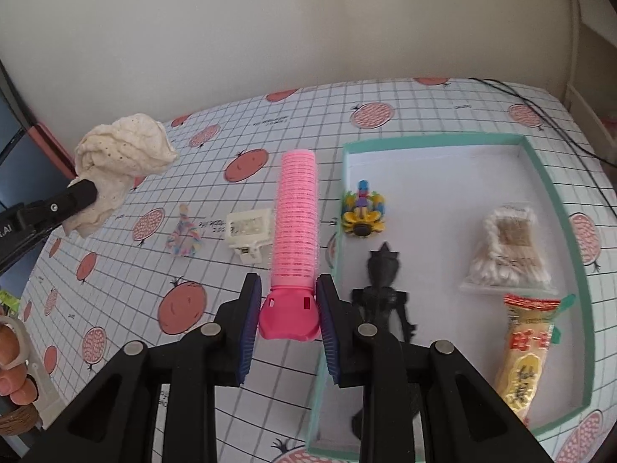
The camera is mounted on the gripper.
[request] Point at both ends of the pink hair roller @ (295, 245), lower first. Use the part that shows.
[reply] (290, 341) and (299, 149)
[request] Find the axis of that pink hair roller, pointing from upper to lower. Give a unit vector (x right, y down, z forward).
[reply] (-0.03, 0.94, -0.34)
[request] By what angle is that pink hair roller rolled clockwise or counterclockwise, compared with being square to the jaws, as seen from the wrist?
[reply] 4° clockwise
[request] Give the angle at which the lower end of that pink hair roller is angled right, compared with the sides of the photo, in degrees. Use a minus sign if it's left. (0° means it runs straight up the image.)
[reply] -3
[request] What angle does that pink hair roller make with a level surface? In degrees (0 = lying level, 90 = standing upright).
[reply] 13°
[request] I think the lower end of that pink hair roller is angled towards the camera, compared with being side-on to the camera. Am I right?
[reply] yes
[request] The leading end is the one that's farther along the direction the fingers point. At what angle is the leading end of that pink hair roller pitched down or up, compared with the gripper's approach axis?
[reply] 51° up
